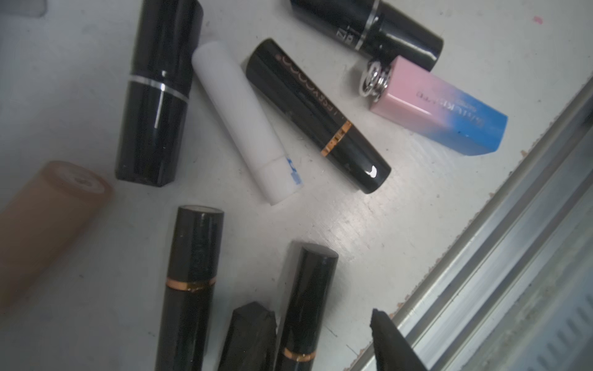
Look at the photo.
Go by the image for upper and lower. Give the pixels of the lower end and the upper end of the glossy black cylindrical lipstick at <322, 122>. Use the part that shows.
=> <380, 184> and <255, 49>
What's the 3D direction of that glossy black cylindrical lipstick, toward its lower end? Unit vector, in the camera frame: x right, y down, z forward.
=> (0.73, 0.68, 0.03)
